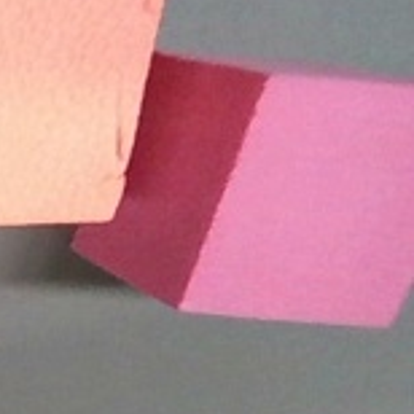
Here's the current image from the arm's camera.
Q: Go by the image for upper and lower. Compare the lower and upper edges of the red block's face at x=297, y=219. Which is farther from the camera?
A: the lower edge
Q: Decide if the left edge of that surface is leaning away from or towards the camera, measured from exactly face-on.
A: towards the camera
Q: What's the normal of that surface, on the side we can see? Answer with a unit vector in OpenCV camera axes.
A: x=0.51, y=0.27, z=-0.81
